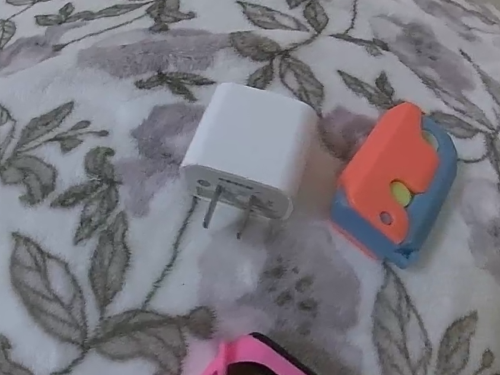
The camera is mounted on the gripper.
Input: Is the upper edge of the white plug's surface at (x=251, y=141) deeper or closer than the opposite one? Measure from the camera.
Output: deeper
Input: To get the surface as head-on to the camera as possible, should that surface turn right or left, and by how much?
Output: turn it 2° left
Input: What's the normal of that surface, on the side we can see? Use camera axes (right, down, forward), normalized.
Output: [0.03, -0.47, -0.88]
